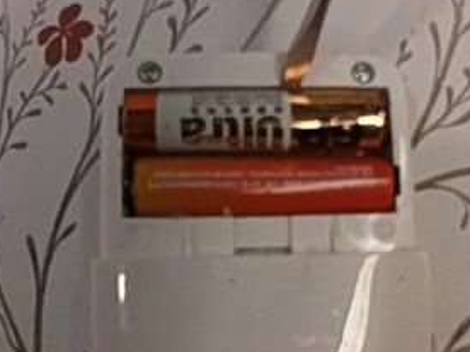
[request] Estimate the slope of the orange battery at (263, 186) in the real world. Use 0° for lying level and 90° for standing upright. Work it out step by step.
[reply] Ends: left (132, 187); right (395, 185)
Axis, right to left (right, down, forward): x=-1.00, y=0.01, z=-0.02
Up: x=-0.20, y=-0.16, z=-0.97
Result: 12 degrees.
